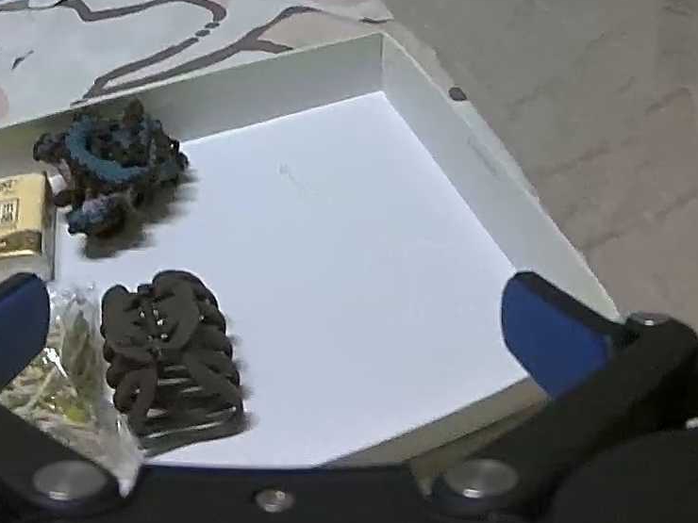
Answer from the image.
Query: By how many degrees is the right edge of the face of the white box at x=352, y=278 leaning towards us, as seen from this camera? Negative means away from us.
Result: -1
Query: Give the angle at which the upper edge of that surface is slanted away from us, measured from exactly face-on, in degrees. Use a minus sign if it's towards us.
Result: 37
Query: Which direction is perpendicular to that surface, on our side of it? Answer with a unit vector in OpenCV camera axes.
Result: [0.01, -0.62, -0.78]
